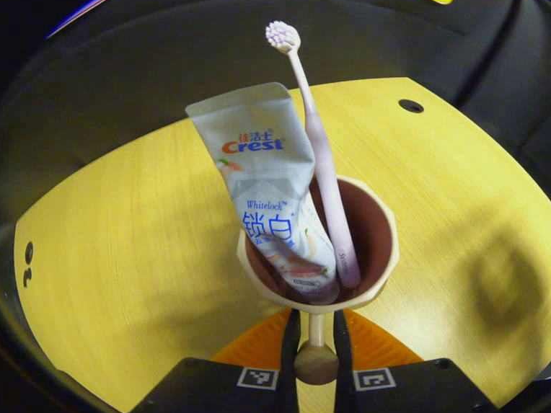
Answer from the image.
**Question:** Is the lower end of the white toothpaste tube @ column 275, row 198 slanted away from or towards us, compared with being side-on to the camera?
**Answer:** away from us

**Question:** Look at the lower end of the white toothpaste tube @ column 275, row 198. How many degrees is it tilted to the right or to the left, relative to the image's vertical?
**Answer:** to the right by 22°

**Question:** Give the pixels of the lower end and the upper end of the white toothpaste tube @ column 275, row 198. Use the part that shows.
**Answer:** column 322, row 305 and column 236, row 89

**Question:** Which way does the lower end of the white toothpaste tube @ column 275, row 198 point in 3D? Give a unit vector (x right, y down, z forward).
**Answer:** (0.31, 0.84, 0.44)

